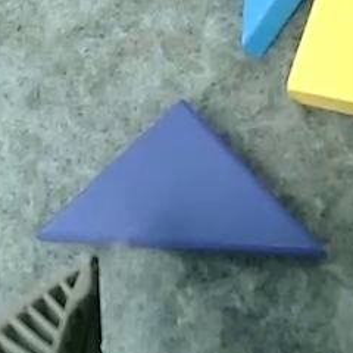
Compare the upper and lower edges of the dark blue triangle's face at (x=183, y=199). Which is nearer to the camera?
lower
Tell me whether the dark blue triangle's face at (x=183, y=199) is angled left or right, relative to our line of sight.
left
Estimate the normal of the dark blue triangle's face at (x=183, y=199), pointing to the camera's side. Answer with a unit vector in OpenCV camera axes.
[-0.31, -0.21, -0.93]
